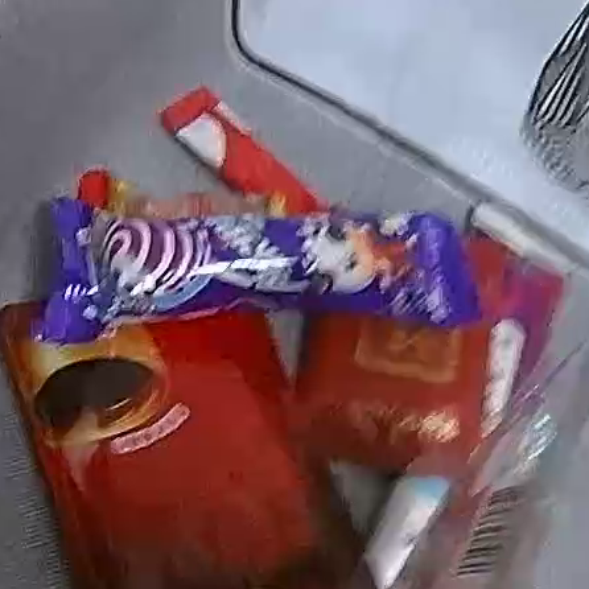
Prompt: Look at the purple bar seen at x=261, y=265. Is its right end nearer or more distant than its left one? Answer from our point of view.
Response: More distant.

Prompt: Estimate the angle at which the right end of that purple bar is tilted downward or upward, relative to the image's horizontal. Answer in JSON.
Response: {"direction": "none", "degrees": 0}

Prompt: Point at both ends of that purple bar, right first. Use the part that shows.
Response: x=483, y=267 and x=40, y=266

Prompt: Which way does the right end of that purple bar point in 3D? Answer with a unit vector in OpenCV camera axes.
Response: (0.94, 0.00, 0.35)

